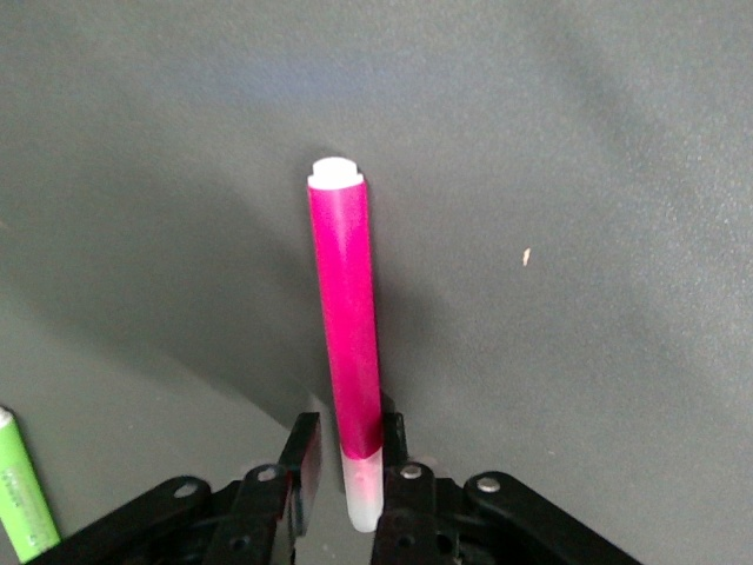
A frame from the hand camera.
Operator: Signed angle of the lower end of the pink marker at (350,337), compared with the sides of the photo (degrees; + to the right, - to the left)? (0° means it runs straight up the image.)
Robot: 6
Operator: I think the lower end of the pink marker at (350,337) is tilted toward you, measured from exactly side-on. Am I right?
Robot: no
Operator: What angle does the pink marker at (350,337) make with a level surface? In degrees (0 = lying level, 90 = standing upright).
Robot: 1 degree
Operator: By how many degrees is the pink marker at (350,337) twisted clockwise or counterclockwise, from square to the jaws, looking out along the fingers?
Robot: 3 degrees CCW
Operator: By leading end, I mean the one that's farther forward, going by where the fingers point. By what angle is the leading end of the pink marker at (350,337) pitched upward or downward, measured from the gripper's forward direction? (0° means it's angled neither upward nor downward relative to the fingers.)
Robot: 71 degrees down
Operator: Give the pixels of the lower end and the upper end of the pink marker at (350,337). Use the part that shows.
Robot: (371,531) and (331,157)
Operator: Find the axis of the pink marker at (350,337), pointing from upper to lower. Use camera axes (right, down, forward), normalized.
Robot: [0.07, 0.92, 0.40]
